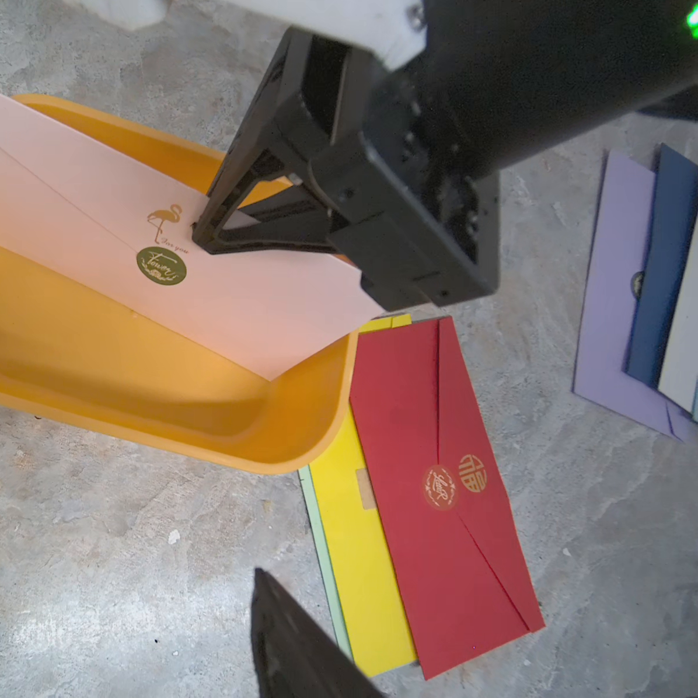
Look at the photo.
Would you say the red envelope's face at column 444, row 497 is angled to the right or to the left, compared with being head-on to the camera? Right.
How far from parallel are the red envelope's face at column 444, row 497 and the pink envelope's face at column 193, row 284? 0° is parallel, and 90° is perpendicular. 78 deg.
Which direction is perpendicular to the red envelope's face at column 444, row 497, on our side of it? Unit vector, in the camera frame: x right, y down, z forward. x=0.62, y=-0.18, z=-0.77
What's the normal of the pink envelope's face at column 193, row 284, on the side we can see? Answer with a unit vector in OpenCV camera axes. x=-0.11, y=0.83, z=-0.54
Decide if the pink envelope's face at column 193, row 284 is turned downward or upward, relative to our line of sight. Down.
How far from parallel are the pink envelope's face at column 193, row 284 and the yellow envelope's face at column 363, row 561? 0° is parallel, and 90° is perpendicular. 78 deg.
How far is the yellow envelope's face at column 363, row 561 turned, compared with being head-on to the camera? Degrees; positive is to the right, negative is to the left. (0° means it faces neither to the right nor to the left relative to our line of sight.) 39
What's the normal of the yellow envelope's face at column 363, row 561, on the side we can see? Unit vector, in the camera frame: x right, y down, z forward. x=0.61, y=-0.16, z=-0.77
